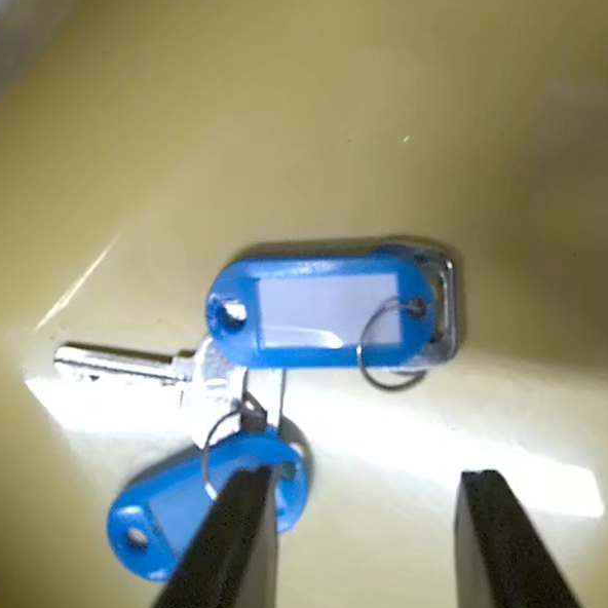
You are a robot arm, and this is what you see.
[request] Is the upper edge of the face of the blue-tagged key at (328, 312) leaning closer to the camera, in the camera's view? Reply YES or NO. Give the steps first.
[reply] Normal (right, down, forward): x=-0.25, y=0.31, z=-0.92
Result: YES
